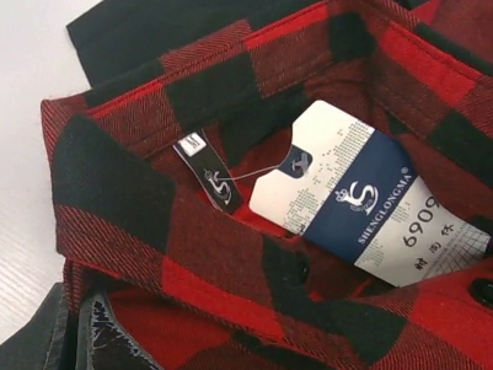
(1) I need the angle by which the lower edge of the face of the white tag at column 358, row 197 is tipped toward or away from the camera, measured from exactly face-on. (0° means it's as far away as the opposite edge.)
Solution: away from the camera by 5°
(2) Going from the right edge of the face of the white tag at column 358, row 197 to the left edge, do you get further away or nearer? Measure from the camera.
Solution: nearer
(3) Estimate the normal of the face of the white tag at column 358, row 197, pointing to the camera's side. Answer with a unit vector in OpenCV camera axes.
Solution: [0.12, 0.06, -0.99]
